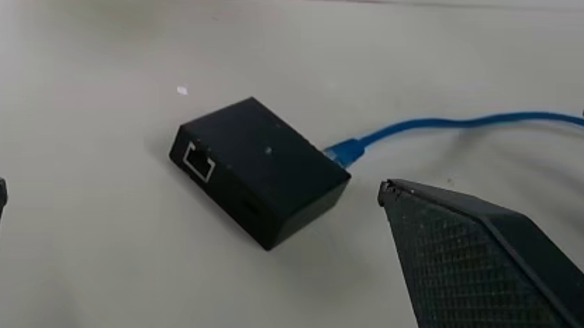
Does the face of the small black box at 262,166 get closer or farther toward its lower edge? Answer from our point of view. closer
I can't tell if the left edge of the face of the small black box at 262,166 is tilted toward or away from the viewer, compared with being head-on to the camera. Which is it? toward
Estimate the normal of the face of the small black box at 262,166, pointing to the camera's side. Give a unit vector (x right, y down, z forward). x=0.41, y=-0.67, z=-0.62
